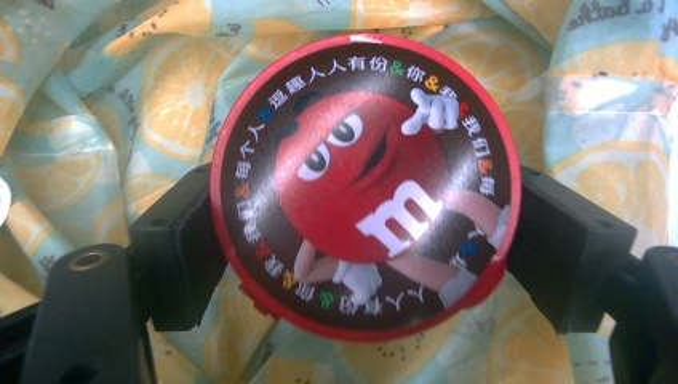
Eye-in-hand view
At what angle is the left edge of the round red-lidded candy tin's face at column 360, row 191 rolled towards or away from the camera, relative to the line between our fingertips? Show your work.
Normal (right, down, forward): x=-0.02, y=-0.09, z=-1.00
Line between the fingertips: x=1.00, y=0.00, z=0.00
Result: away by 1°
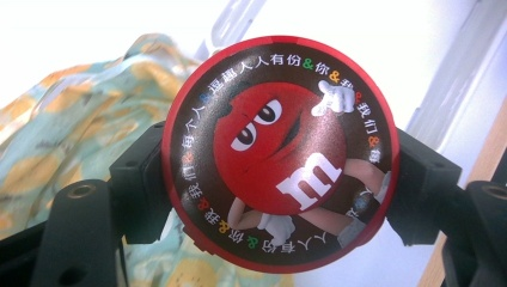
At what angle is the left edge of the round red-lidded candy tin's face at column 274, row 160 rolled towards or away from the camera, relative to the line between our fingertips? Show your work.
Normal (right, down, forward): x=-0.02, y=0.07, z=-1.00
Line between the fingertips: x=1.00, y=0.00, z=0.00
Result: away by 1°
